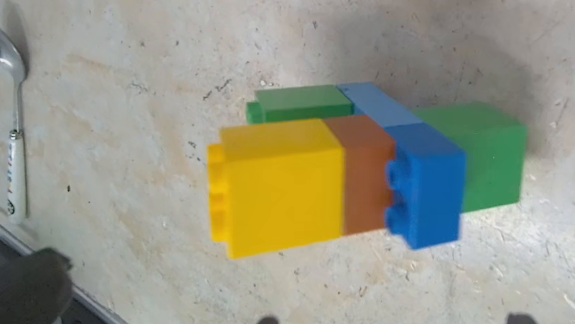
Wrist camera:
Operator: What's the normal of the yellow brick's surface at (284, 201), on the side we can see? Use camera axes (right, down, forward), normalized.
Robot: [0.13, 0.43, -0.89]
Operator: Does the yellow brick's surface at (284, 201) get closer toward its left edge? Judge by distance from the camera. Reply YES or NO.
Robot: YES
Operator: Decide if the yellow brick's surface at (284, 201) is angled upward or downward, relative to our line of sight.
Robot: Down
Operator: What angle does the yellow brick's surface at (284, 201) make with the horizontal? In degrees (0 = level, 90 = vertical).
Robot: 47 degrees
